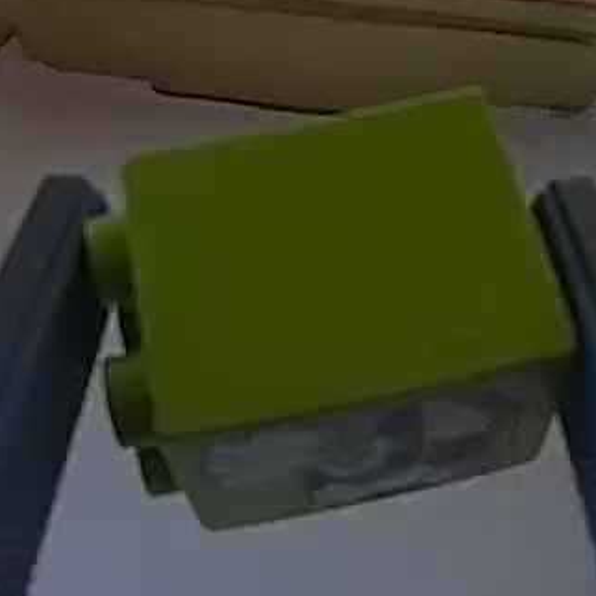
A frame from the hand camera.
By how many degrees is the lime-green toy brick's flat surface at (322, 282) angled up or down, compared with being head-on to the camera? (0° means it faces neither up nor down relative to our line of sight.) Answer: Up by 26°
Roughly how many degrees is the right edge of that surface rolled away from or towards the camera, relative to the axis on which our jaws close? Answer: Towards by 3°
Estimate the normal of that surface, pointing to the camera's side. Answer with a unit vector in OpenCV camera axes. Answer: [-0.05, -0.43, -0.90]
